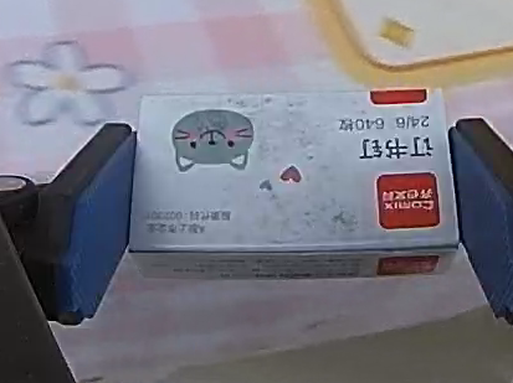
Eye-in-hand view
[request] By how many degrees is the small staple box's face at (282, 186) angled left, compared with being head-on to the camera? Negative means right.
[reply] 1
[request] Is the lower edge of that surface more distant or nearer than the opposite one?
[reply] nearer
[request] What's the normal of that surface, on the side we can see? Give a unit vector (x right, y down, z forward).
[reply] x=-0.05, y=-0.39, z=-0.92
